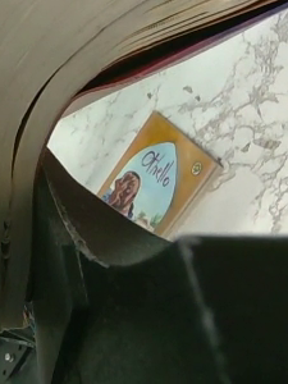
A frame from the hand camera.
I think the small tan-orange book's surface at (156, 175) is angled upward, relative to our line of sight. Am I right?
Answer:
yes
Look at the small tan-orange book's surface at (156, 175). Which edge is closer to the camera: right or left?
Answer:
the right edge
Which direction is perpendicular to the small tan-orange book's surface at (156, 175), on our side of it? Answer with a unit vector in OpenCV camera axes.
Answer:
(-0.72, -0.29, -0.63)
